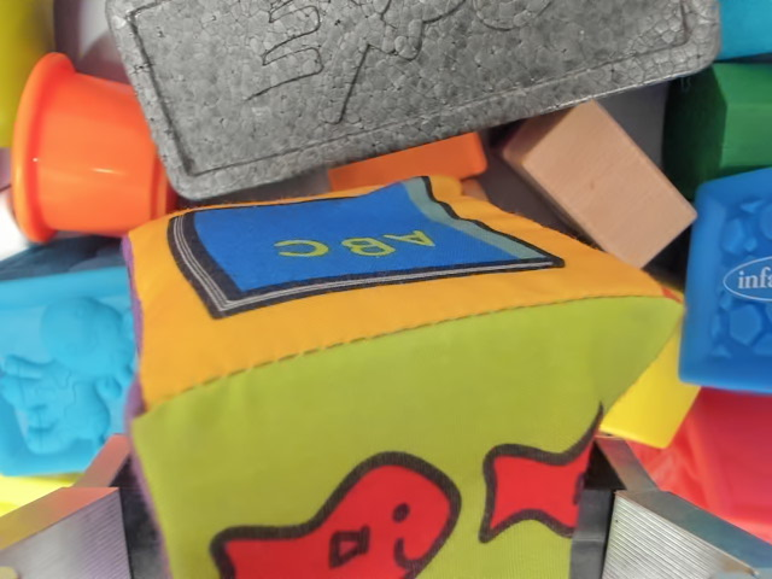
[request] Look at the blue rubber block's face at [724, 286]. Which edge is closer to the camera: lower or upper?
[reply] the lower edge
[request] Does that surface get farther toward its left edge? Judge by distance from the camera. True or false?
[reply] true
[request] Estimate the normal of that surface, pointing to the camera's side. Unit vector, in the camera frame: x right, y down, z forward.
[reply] [-0.89, -0.15, -0.44]
